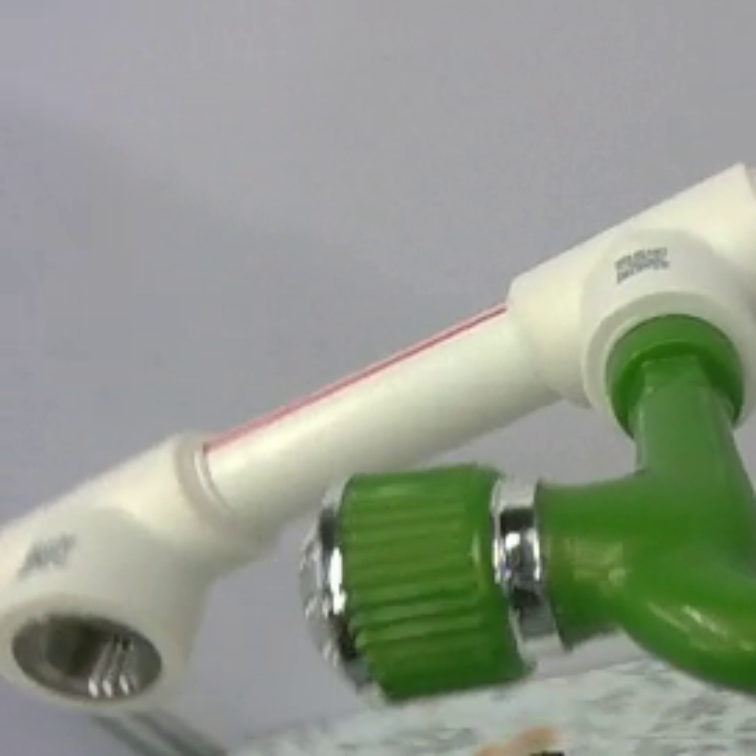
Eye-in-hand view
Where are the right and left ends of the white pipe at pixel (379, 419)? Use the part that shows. (530, 352) and (216, 493)
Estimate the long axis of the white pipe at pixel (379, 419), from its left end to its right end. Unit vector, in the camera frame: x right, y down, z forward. x=0.83, y=-0.43, z=-0.37
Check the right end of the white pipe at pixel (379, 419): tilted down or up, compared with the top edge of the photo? Up.
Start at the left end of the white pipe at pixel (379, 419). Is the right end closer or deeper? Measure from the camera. Closer.
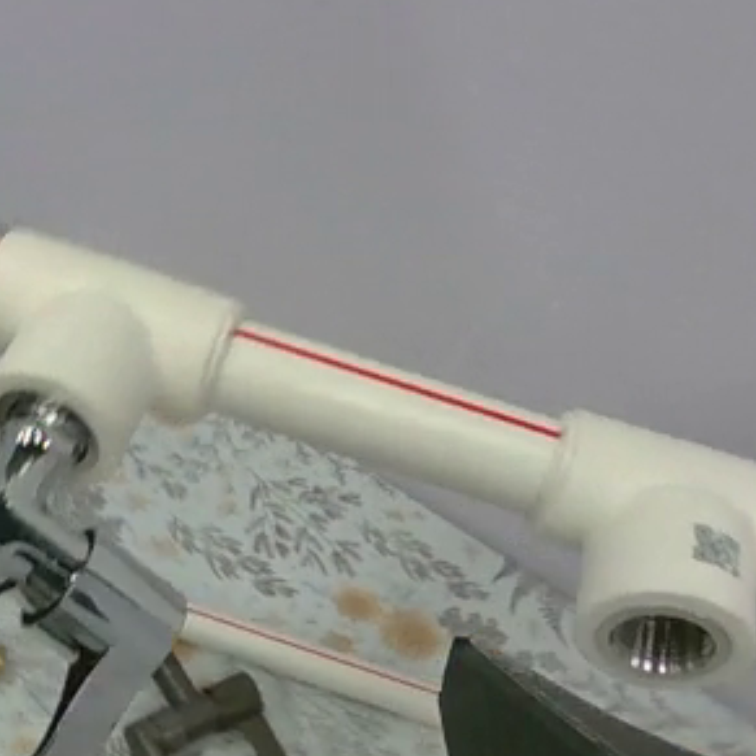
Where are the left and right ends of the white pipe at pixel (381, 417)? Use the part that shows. (223, 362) and (547, 475)
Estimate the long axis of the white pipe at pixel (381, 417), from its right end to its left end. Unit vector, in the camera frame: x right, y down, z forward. x=-0.94, y=-0.34, z=-0.03
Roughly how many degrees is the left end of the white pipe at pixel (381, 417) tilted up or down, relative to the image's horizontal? Up by 19°.
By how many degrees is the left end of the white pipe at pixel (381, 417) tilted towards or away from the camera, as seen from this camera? Towards by 3°.
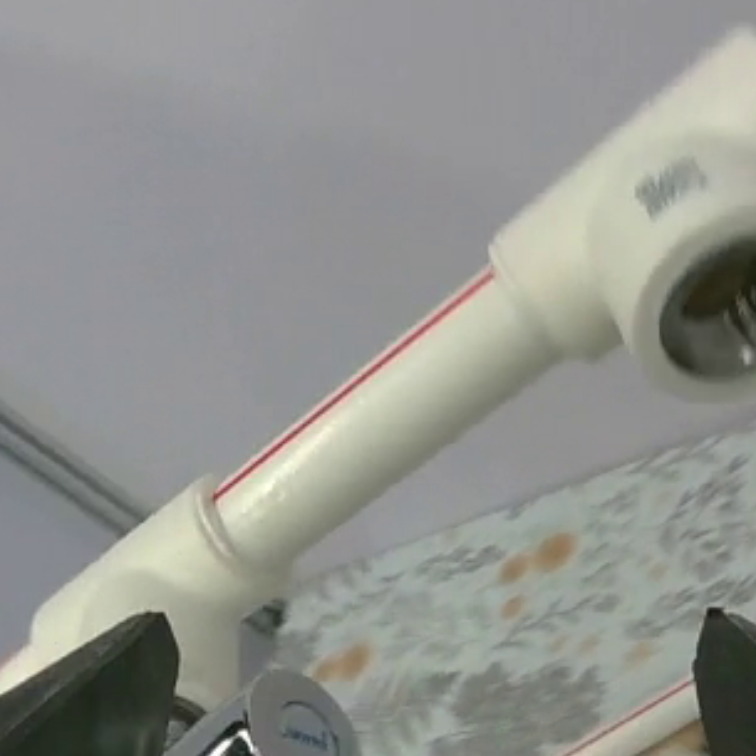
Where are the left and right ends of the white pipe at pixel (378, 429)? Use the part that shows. (232, 548) and (526, 310)
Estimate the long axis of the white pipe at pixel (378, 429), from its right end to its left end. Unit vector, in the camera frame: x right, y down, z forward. x=-0.73, y=0.61, z=0.31
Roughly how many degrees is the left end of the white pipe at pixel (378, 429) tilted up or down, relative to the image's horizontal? Down by 39°.
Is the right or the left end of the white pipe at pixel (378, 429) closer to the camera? Right.
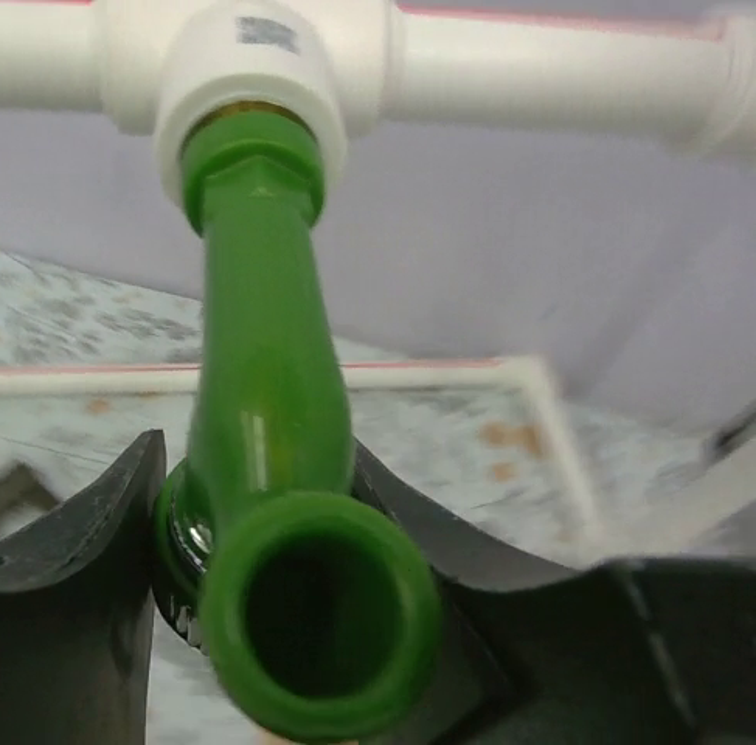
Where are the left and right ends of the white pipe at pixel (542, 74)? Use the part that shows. (388, 63) and (725, 86)
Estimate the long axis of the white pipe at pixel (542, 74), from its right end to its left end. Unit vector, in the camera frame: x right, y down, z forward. x=-0.95, y=0.00, z=-0.31
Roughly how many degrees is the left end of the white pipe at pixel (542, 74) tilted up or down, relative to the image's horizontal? Up by 4°.
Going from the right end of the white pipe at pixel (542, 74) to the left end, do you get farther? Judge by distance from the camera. No.
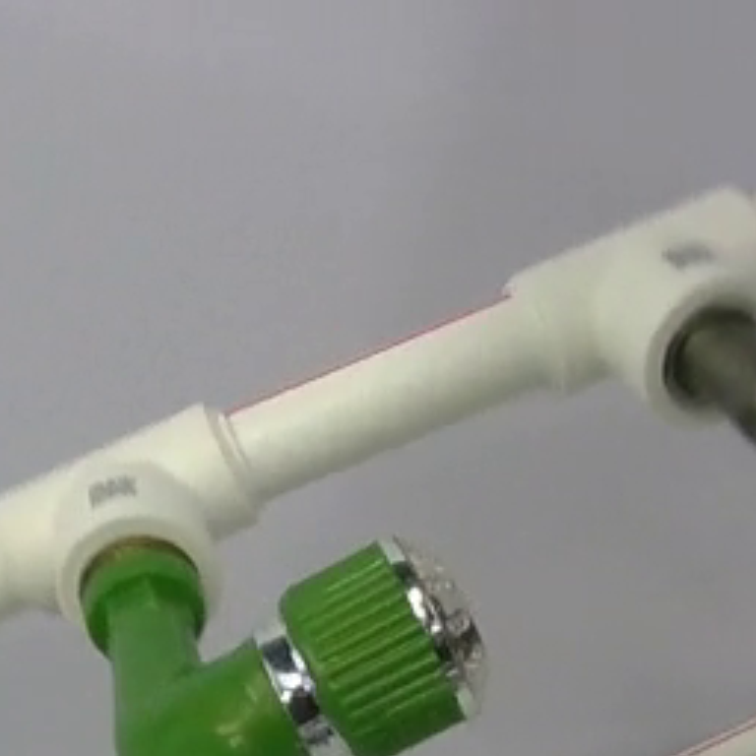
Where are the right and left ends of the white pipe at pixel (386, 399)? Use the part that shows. (538, 333) and (238, 464)
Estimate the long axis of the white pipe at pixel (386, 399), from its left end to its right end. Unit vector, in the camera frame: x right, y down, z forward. x=0.91, y=-0.38, z=0.16
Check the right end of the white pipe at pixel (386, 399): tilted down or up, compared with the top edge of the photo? Up.
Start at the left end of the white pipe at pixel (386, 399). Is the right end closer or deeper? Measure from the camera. Deeper.
